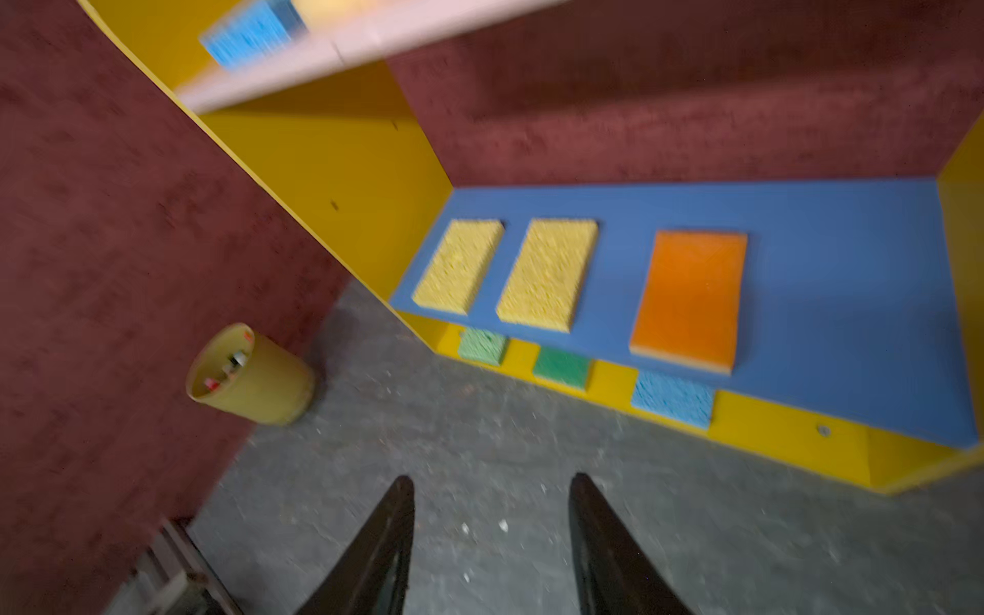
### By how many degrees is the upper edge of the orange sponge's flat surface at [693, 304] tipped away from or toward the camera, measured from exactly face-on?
33° away

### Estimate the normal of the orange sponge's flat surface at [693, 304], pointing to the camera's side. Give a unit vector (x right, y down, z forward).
(-0.40, -0.53, -0.74)

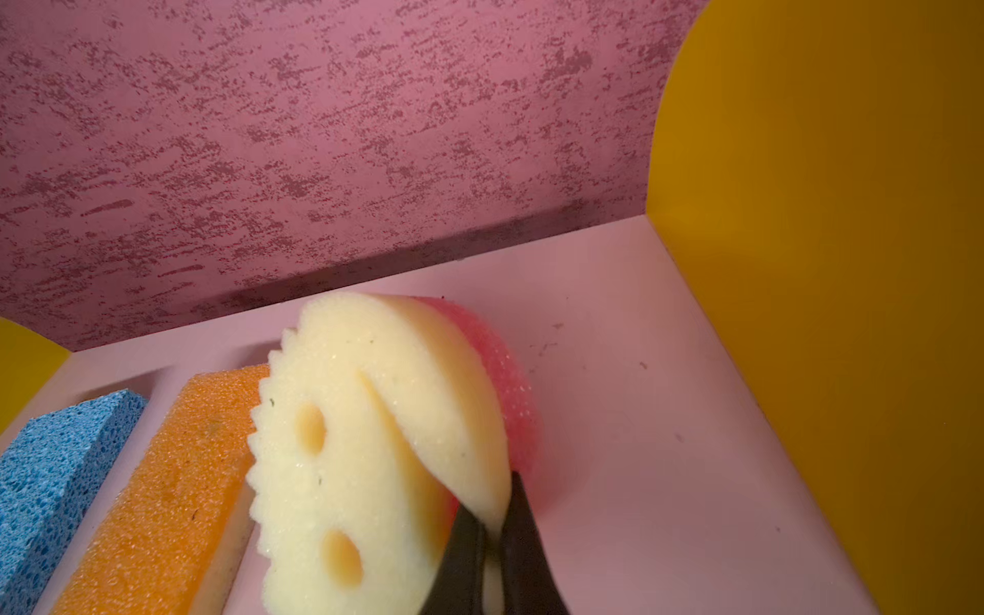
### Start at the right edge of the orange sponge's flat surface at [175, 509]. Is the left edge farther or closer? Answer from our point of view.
Farther

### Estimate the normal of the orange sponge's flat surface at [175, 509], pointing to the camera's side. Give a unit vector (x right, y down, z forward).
(-0.23, -0.64, -0.74)

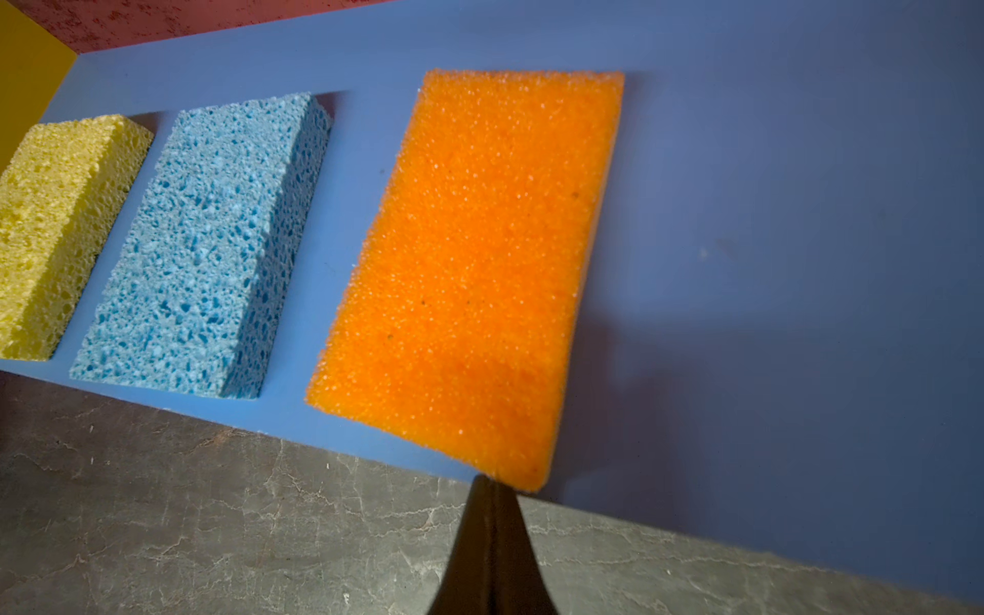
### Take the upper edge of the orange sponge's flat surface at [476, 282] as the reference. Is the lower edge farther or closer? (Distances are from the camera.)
Closer

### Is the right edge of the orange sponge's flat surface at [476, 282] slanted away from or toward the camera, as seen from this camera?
Toward

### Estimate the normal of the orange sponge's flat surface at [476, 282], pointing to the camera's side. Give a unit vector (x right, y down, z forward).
(-0.19, -0.29, -0.94)

